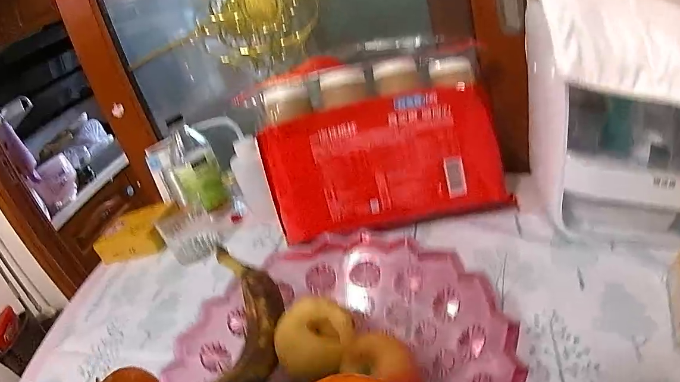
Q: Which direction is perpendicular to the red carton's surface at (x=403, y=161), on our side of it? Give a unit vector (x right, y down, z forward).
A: (-0.03, 0.13, -0.99)
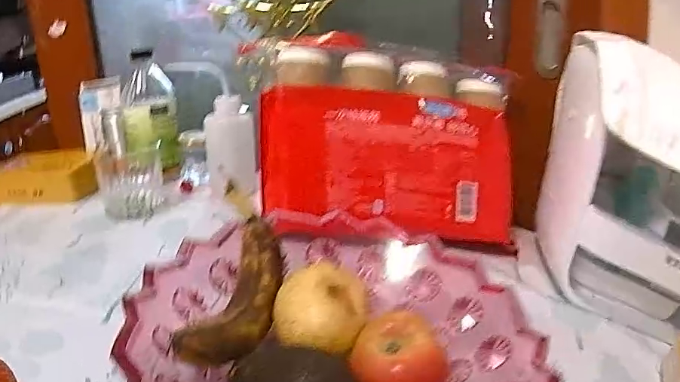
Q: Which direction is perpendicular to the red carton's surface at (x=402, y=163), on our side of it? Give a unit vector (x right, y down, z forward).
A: (0.15, 0.03, -0.99)
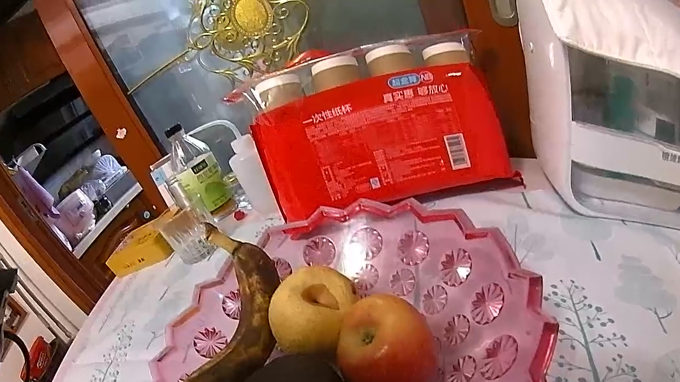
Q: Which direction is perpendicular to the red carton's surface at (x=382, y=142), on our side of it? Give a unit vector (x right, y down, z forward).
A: (-0.06, 0.08, -0.99)
